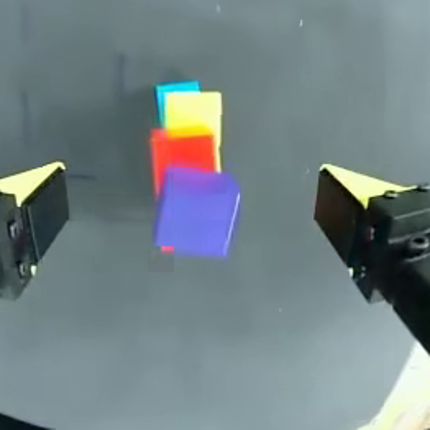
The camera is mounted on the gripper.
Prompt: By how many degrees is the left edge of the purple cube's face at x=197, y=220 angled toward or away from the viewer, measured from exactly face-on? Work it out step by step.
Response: Normal (right, down, forward): x=0.06, y=0.35, z=-0.93
Result: 1 deg toward the viewer.

